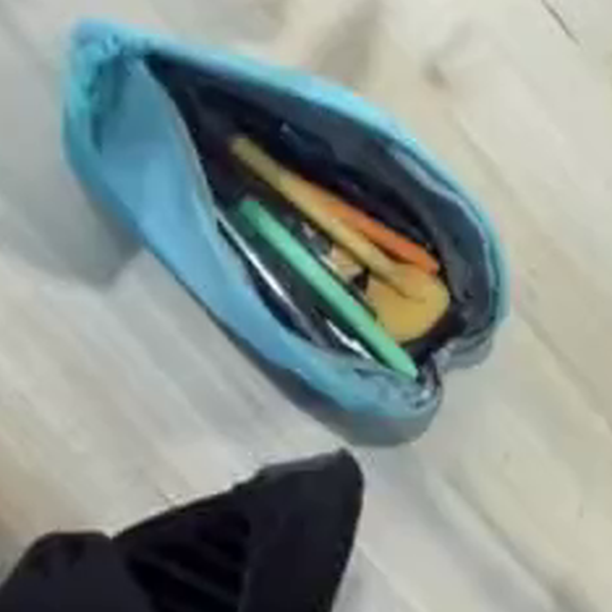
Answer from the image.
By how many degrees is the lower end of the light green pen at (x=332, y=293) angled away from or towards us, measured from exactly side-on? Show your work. Ends: lower (x=415, y=379); upper (x=243, y=200)
Axis, upper to lower (right, down, forward): x=0.68, y=0.73, z=-0.09
Result: 5 degrees towards us.
